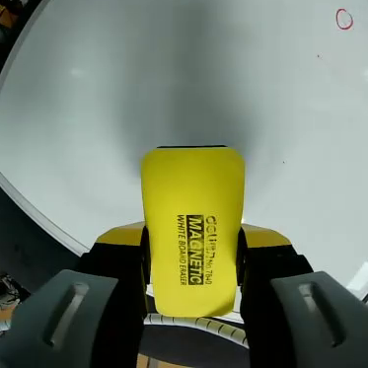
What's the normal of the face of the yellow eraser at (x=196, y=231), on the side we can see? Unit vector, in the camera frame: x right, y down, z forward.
(-0.01, 0.16, -0.99)
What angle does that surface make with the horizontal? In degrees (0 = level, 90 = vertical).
5 degrees.
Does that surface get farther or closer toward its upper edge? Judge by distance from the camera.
Closer.
